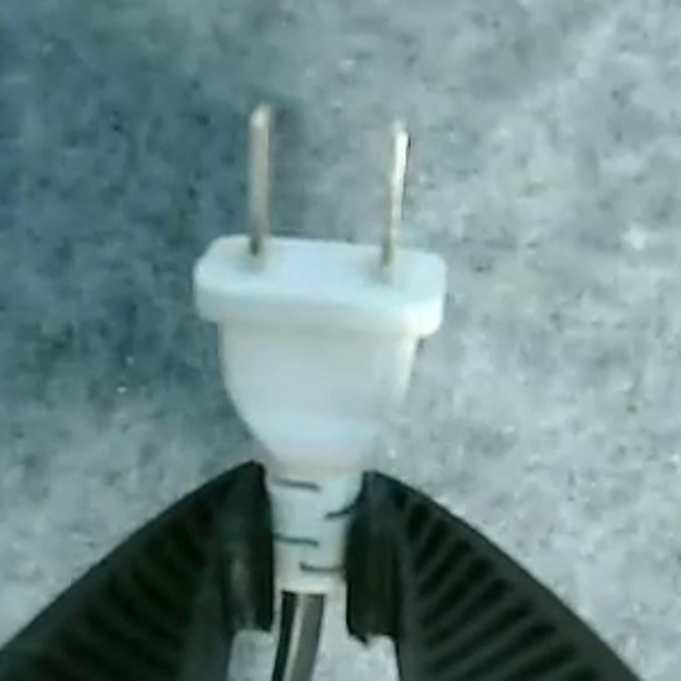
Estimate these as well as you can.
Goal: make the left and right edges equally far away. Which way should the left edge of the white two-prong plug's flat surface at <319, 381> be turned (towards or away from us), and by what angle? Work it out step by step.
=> Normal (right, down, forward): [-0.10, 0.48, -0.87]
Result: turn it 8 degrees towards us
